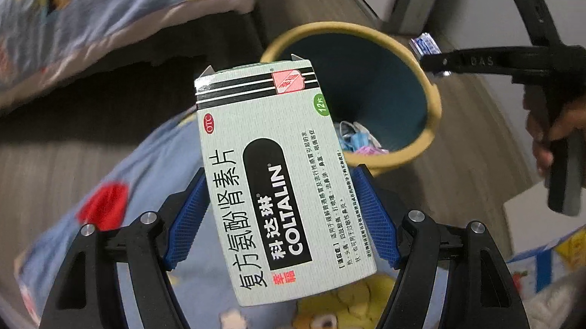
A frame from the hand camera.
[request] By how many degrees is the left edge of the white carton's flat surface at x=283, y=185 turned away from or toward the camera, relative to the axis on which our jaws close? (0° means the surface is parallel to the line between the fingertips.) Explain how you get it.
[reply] Normal (right, down, forward): (0.11, -0.20, -0.97)
Line between the fingertips: (1.00, 0.00, 0.05)
Result: 4 degrees toward.
